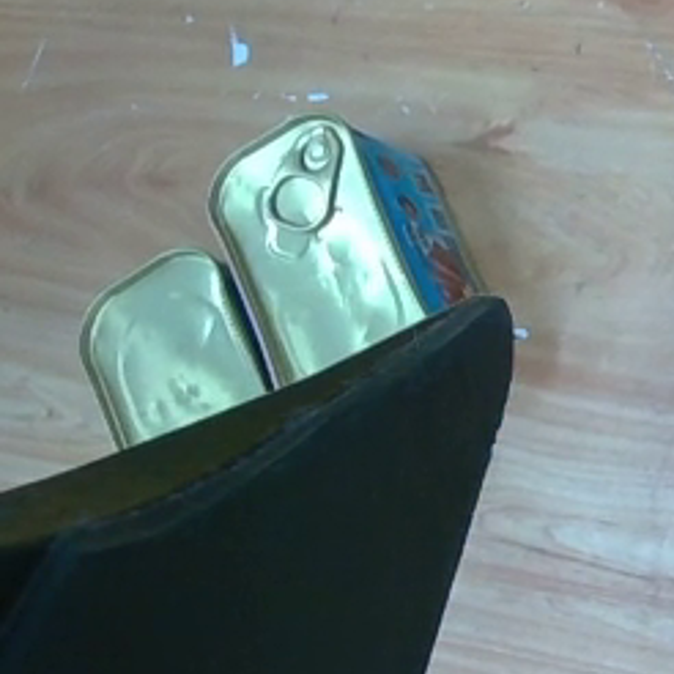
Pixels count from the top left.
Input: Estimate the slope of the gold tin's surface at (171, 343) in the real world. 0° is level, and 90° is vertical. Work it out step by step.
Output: Normal (right, down, forward): [-0.59, -0.02, -0.81]
Up: [-0.59, -0.08, -0.80]
Result: 4 degrees.
